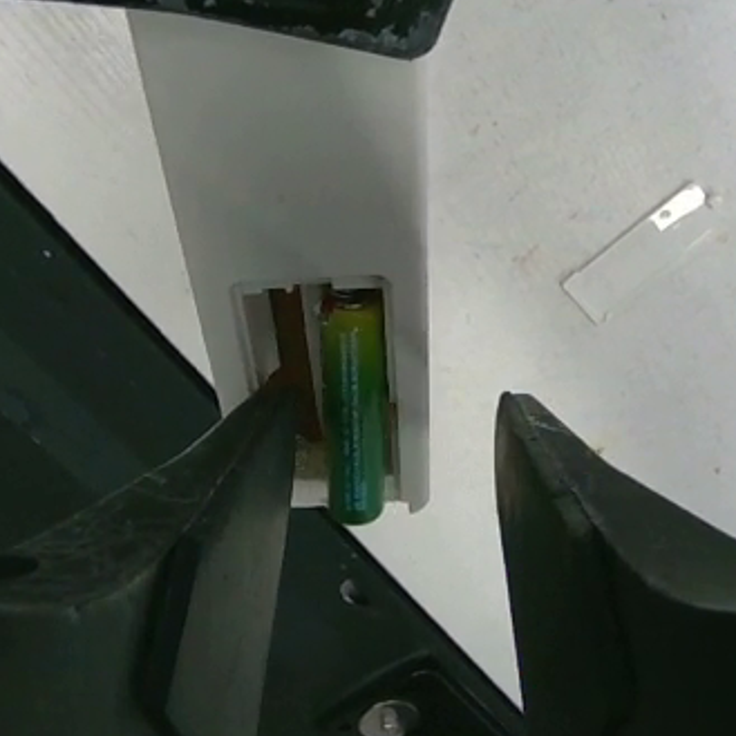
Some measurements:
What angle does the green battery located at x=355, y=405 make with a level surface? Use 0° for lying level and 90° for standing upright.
4°.

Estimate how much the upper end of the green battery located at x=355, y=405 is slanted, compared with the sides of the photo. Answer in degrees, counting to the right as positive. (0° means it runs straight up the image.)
-1

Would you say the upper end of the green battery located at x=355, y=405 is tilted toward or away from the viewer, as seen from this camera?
Toward the viewer.

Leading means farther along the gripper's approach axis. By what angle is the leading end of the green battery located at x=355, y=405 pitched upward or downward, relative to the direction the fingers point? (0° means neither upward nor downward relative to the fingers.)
73° upward.

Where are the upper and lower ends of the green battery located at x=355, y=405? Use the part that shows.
x=353, y=289 and x=357, y=524

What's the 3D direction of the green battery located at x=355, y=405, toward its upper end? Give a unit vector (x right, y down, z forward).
x=-0.01, y=-0.80, z=-0.60

